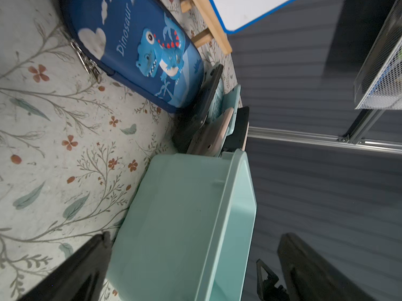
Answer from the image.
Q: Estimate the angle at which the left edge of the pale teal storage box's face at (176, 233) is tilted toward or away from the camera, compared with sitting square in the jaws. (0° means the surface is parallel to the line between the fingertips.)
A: Away from the camera by 27°
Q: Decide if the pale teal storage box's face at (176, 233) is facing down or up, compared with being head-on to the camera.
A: Up
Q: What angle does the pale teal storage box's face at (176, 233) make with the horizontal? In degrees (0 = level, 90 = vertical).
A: 81°
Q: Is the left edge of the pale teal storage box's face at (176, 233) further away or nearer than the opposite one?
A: Further away
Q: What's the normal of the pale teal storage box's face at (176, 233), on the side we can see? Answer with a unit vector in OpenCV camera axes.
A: (-0.42, -0.54, -0.73)
